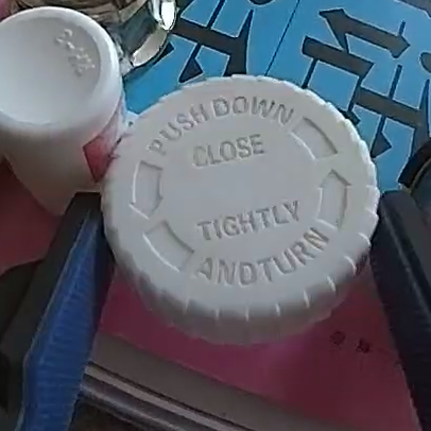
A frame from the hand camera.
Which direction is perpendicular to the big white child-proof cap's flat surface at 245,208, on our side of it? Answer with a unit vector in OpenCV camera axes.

(-0.08, -0.37, -0.92)

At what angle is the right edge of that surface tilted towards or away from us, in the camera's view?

towards us by 3 degrees

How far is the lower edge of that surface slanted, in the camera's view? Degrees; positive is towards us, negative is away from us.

22

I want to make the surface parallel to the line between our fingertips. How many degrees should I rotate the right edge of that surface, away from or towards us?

turn it away from us by 3 degrees

